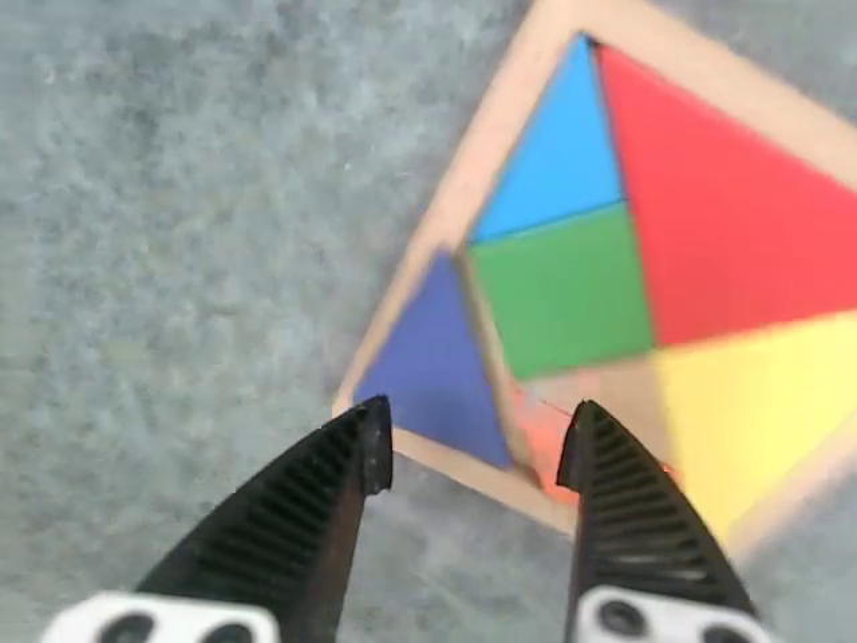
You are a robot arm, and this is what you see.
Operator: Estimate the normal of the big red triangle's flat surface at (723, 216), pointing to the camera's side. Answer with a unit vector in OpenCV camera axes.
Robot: x=-0.08, y=0.47, z=-0.88
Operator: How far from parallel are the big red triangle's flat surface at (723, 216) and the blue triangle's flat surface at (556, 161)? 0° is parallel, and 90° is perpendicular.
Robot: 2°
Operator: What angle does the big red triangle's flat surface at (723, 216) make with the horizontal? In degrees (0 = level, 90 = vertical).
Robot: 3°
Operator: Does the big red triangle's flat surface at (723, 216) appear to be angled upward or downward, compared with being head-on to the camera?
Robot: down
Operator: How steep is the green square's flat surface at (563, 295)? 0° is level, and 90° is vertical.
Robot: 2°
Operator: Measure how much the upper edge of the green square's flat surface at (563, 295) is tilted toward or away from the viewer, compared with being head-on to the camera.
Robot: 26° toward
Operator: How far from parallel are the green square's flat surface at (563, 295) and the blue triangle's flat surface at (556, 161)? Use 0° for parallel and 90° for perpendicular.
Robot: 1°
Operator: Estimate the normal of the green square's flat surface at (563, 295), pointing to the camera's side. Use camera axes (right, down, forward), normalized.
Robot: x=-0.07, y=0.48, z=-0.88
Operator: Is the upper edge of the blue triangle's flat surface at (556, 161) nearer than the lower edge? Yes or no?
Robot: yes
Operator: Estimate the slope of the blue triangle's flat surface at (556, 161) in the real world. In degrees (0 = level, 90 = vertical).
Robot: 1°
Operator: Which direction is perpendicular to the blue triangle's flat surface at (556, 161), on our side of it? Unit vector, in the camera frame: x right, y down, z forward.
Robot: x=-0.05, y=0.47, z=-0.88
